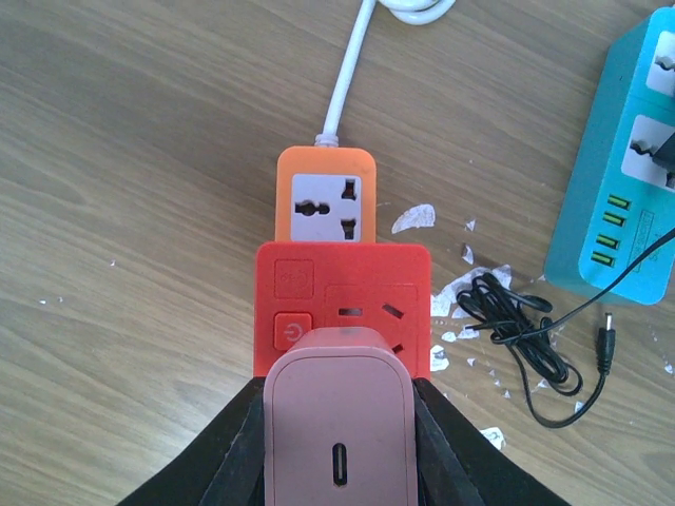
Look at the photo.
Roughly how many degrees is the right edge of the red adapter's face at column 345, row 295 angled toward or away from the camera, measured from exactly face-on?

5 deg away

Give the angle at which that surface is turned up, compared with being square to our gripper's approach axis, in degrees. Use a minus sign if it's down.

29

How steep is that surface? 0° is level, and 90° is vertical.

1 deg

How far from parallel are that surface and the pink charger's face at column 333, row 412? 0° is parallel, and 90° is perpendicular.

7 deg

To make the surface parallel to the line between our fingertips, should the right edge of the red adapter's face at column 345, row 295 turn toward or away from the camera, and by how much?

turn it 4 deg toward the camera

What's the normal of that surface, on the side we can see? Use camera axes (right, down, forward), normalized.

[0.06, -0.07, -1.00]

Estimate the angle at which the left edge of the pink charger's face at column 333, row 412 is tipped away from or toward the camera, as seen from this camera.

2 deg away

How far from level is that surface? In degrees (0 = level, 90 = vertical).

7 deg

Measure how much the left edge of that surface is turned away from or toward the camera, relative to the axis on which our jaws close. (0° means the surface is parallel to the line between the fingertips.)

1 deg away

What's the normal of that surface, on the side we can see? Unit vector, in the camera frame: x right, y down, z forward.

[-0.03, -0.17, -0.99]

